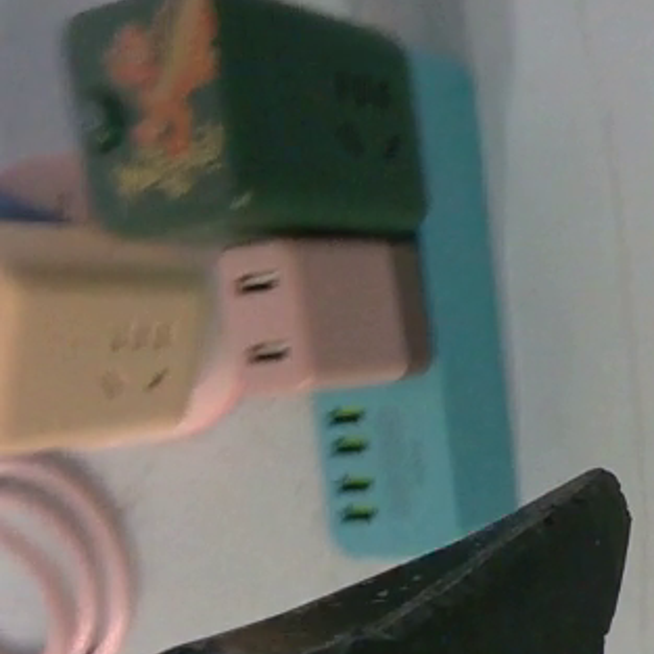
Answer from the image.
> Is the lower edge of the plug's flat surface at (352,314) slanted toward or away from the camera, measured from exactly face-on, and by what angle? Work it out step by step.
Normal (right, down, forward): x=0.68, y=-0.05, z=-0.73
Result: Toward by 4 degrees.
